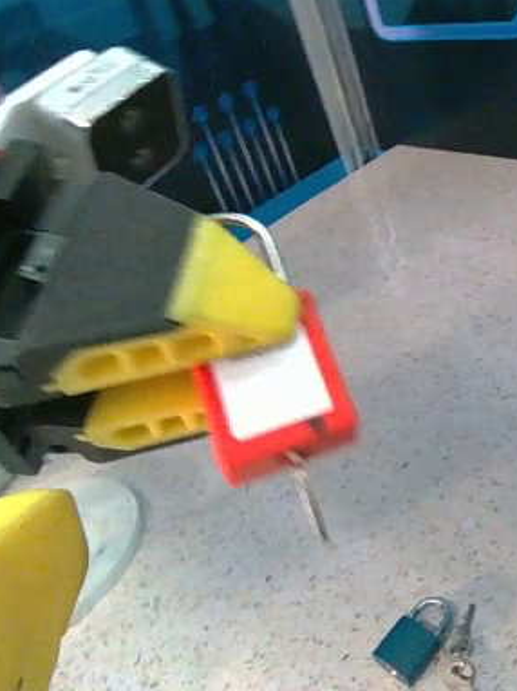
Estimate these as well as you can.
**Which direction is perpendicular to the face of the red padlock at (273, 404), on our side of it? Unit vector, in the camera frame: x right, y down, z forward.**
(-0.10, -0.45, -0.89)

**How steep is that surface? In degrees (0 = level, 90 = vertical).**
32°.

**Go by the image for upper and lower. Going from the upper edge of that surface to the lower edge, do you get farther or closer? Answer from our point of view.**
Closer.

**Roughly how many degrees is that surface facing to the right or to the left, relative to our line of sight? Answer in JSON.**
{"direction": "left", "degrees": 5}

